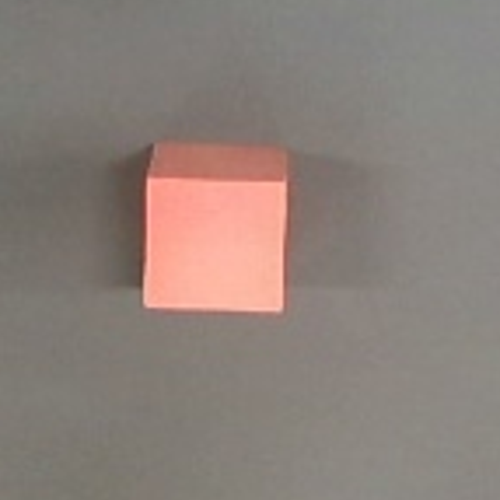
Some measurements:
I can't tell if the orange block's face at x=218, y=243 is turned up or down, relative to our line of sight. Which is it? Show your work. Normal (right, down, forward): (-0.01, 0.33, -0.94)
Result: down
